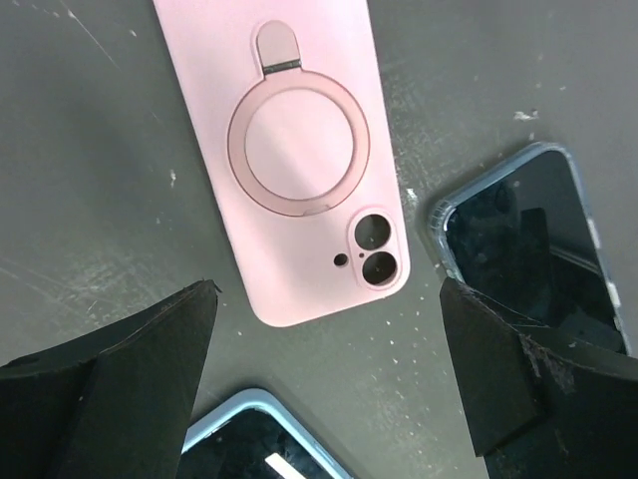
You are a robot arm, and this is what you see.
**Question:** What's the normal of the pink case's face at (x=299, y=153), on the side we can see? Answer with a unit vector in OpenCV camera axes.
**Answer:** (0.18, 0.28, -0.94)

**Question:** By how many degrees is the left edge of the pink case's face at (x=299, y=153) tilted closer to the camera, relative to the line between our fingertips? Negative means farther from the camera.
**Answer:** 12

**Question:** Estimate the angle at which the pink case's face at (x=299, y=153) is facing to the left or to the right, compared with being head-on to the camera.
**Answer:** 8° right

